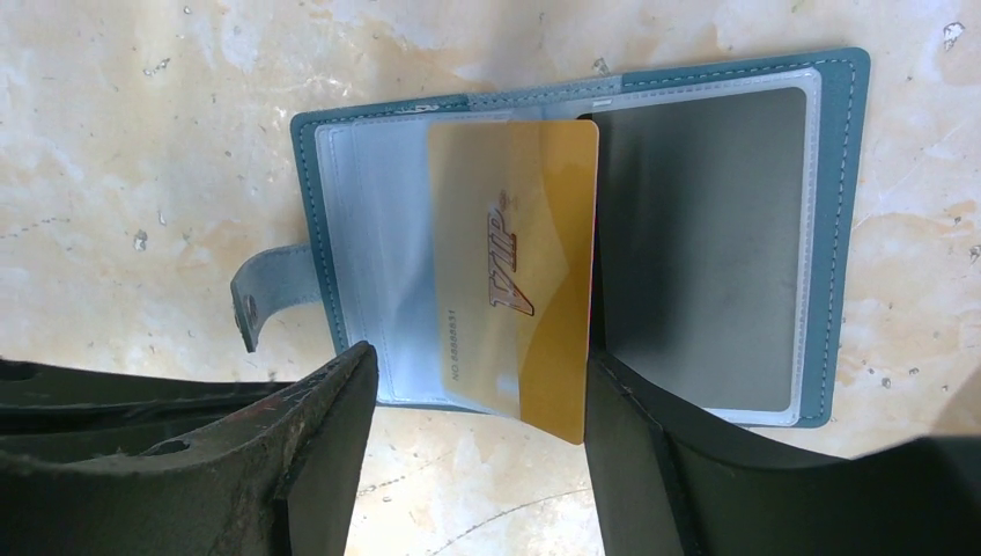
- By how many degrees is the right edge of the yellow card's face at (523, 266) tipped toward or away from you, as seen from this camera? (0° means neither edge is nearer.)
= 27° toward me.
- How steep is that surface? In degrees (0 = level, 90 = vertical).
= 18°.
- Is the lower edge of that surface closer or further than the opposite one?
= Further.
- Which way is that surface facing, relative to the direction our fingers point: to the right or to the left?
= To the left.
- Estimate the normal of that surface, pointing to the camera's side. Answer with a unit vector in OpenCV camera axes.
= [-0.49, 0.24, -0.84]
